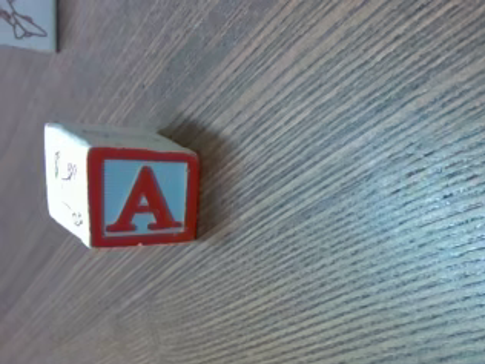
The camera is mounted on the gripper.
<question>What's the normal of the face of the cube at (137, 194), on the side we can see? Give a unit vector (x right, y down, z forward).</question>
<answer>(0.46, 0.26, -0.85)</answer>
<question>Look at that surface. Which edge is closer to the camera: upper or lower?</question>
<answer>Upper.</answer>
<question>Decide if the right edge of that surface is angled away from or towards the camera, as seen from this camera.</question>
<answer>Away.</answer>
